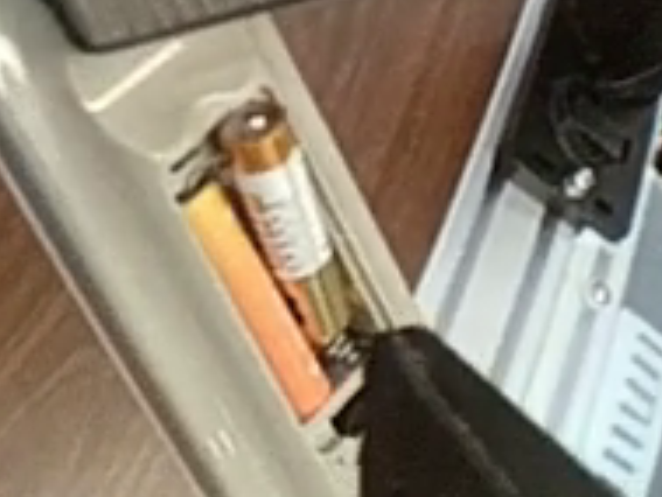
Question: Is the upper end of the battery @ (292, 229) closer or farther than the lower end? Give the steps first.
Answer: Ends: upper (242, 107); lower (341, 351)
Axis, lower to upper (right, down, forward): [-0.32, -0.79, -0.52]
Result: closer

